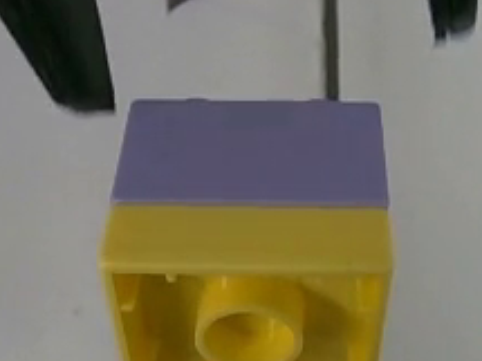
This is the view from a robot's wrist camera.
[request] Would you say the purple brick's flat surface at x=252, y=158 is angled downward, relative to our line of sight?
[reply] No
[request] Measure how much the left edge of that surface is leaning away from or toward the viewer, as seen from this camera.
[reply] Away from the viewer by 3°
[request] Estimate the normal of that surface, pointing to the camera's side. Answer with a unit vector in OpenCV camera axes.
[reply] [-0.04, -0.78, -0.63]
